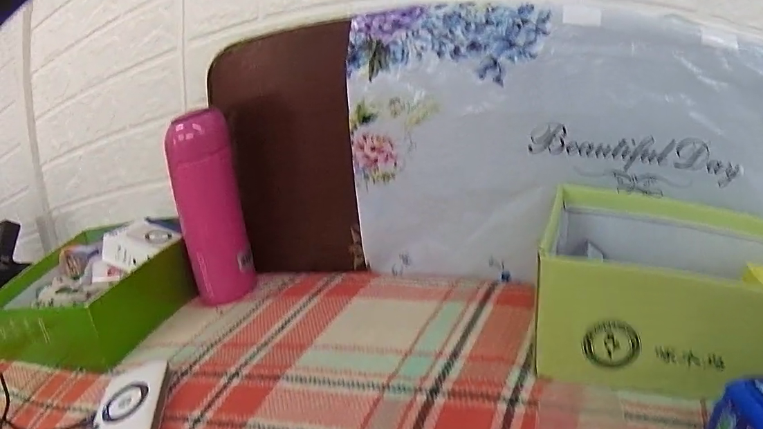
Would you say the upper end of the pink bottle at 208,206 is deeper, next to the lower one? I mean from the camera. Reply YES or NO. NO
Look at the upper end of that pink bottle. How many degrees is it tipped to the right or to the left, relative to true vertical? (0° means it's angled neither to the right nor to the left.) right by 1 deg
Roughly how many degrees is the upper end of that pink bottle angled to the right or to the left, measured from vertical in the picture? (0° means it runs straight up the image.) left by 10 deg
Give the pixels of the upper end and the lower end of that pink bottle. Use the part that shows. 195,110 and 229,302
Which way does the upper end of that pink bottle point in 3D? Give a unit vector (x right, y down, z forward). x=-0.08, y=-0.95, z=-0.31
